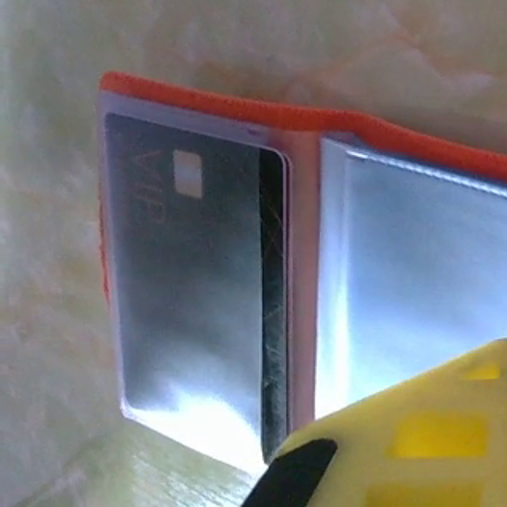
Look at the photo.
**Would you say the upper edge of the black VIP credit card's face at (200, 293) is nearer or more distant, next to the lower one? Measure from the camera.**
Nearer.

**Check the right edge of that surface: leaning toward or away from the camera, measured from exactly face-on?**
Toward.

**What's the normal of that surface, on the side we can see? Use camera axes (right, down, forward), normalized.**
(-0.68, 0.36, -0.64)

